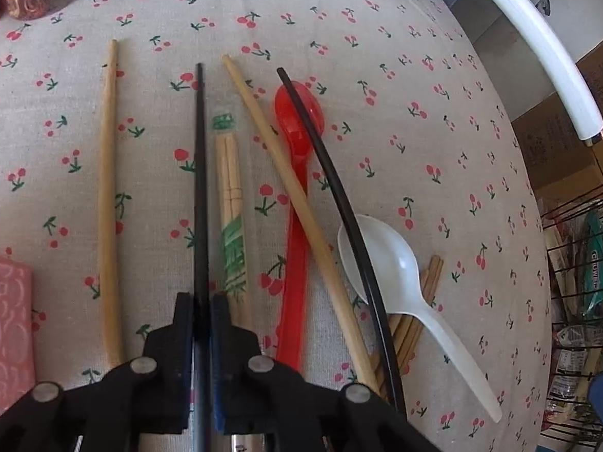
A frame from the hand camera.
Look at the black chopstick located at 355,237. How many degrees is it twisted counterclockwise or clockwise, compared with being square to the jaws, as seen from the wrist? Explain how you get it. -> Ends: upper 278,67; lower 399,417
Axis, lower to upper (right, down, forward): (-0.34, -0.93, 0.14)
Fingers: (-0.31, -0.27, 0.91)
Result: counterclockwise by 19°
